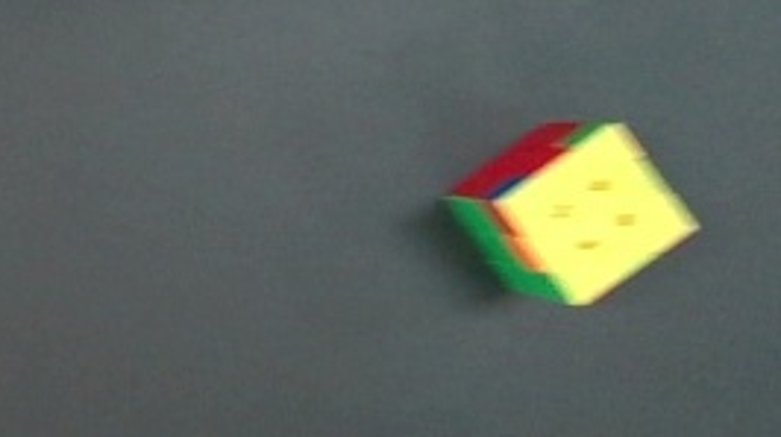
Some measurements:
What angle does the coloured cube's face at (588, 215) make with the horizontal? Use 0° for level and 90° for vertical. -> 2°
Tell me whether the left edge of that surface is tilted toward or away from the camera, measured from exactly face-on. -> toward
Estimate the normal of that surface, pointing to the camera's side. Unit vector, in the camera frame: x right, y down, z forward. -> (0.35, 0.09, -0.93)
